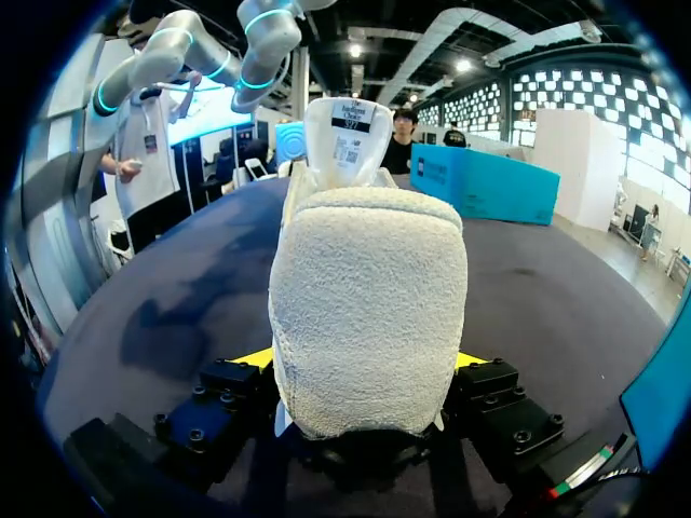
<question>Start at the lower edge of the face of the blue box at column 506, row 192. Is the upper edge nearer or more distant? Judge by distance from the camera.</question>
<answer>Nearer.</answer>
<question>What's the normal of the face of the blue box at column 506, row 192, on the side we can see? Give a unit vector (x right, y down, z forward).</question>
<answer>[0.01, 0.49, -0.87]</answer>
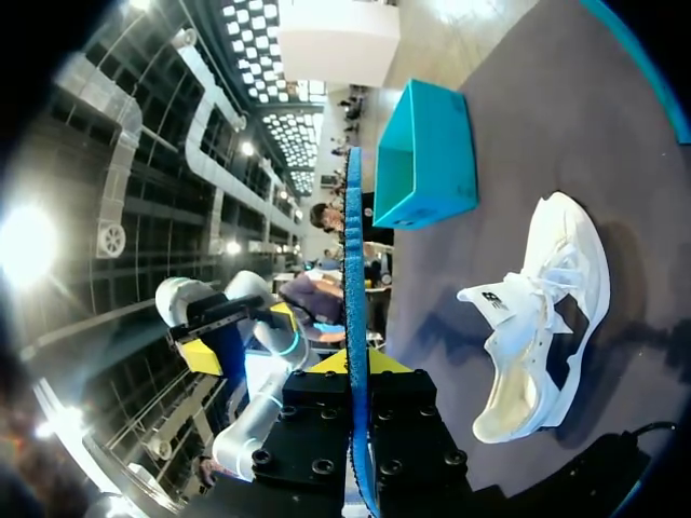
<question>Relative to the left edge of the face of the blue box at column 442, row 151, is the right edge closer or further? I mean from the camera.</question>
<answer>Further.</answer>
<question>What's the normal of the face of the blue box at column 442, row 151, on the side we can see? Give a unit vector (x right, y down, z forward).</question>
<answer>[0.09, -0.01, -1.00]</answer>
